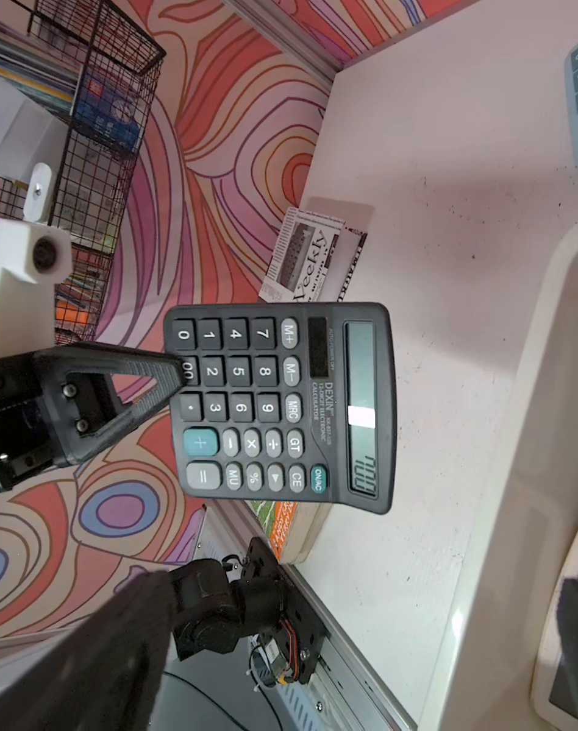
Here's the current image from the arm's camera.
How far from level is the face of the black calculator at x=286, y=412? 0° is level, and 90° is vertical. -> 44°
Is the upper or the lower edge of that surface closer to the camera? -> Upper
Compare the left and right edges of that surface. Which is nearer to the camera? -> Right
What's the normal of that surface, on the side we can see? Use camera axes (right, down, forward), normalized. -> x=-0.33, y=0.14, z=-0.93
